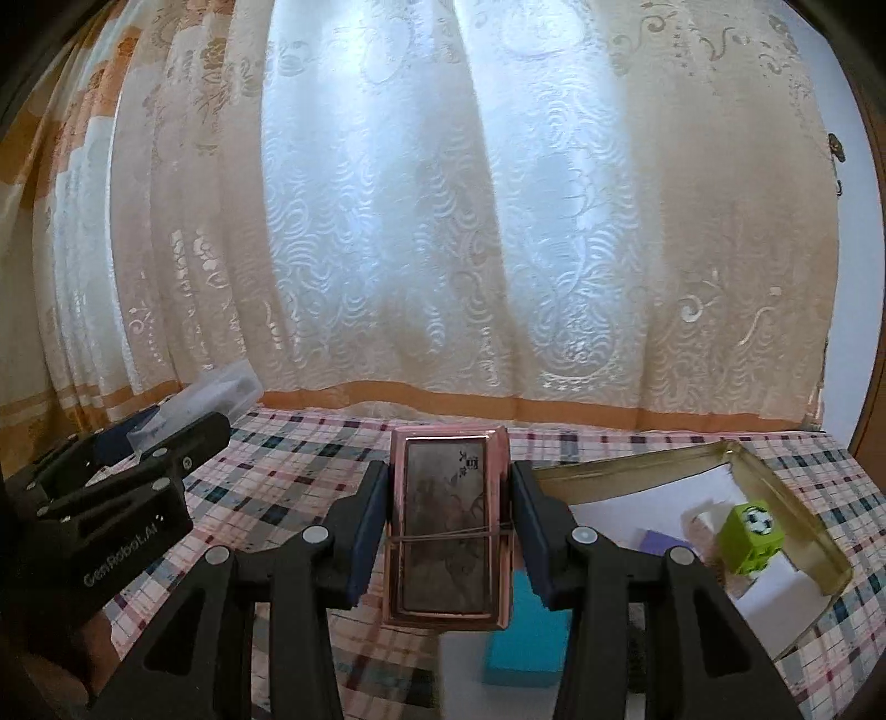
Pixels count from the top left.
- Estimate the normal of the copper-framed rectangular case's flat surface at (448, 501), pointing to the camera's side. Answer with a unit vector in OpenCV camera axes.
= x=-0.15, y=-0.60, z=-0.79
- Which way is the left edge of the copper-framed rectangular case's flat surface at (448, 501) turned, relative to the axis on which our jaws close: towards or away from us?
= Away
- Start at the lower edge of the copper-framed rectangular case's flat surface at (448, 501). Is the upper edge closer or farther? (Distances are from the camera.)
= Farther
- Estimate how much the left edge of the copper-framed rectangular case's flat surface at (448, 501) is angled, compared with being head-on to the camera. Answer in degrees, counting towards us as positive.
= -8
